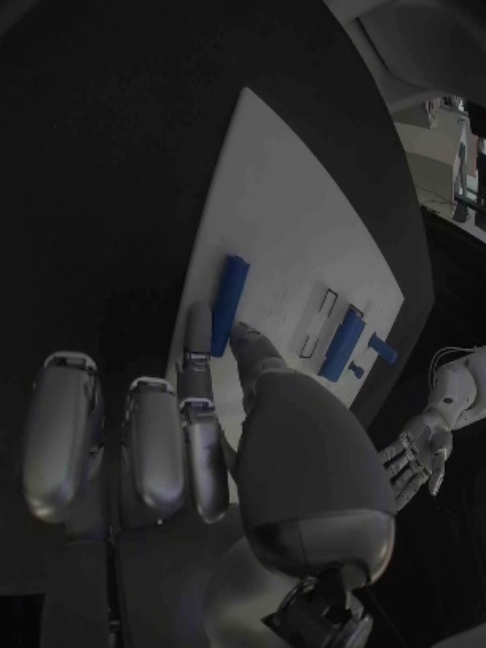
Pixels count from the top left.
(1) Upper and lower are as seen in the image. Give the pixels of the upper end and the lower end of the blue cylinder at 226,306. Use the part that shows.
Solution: 239,257 and 213,356
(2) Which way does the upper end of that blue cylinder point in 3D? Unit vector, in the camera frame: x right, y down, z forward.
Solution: (0.33, -0.91, -0.26)
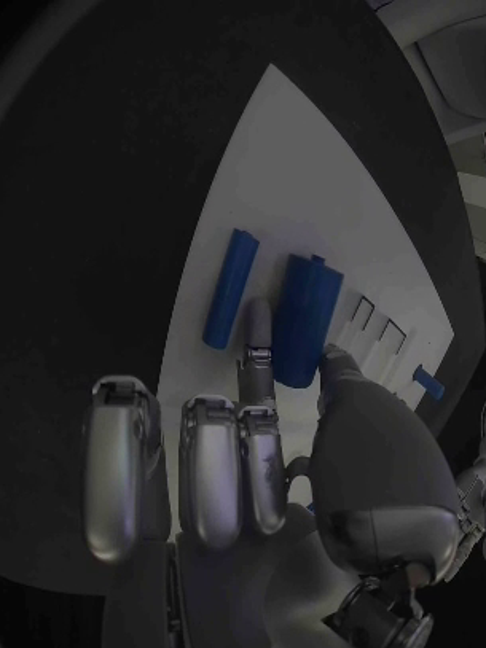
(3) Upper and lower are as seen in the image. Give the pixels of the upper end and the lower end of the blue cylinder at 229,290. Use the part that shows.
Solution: 246,232 and 214,347
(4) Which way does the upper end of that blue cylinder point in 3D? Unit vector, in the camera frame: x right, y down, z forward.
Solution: (0.33, -0.91, -0.26)
